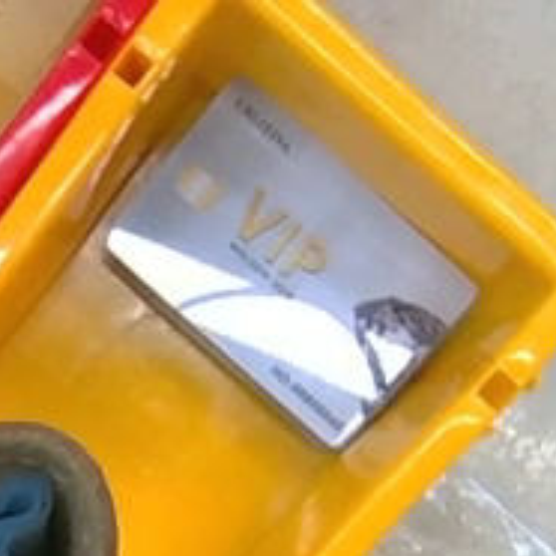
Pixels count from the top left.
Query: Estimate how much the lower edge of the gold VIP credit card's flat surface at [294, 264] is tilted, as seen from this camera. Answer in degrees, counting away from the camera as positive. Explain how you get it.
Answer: Normal (right, down, forward): [0.09, -0.07, -0.99]
Result: -5
